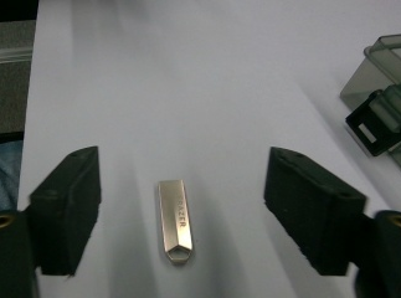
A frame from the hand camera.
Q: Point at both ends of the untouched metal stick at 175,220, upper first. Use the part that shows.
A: 171,179 and 179,265
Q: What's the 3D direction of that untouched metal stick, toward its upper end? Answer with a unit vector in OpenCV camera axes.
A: (-0.15, -0.82, 0.55)
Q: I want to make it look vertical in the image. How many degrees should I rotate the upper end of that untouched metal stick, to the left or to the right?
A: Turn it right by 6 degrees.
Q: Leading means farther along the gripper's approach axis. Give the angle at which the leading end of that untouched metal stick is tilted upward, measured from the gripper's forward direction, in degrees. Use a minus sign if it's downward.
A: 37
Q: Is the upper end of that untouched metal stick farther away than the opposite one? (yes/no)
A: Yes.
